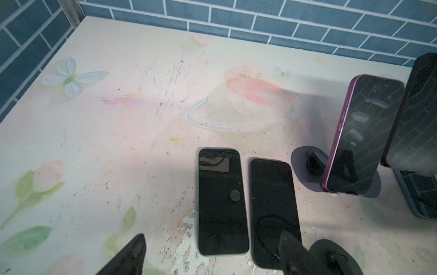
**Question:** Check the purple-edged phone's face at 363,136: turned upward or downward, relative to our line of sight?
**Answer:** downward

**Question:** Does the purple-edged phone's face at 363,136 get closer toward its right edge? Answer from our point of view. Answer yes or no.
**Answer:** no

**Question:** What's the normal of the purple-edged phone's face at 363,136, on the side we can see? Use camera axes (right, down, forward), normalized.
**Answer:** [0.09, 0.13, -0.99]

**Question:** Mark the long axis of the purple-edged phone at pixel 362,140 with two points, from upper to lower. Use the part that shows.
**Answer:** 383,73 and 344,196

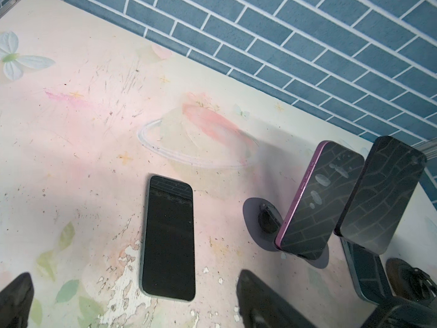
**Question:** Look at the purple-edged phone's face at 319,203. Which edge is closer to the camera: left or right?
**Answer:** the left edge

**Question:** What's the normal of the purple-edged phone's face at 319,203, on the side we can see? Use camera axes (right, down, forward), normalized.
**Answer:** [0.46, 0.16, -0.87]

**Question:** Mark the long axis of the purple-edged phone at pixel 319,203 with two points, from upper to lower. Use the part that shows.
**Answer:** 345,144 and 294,257

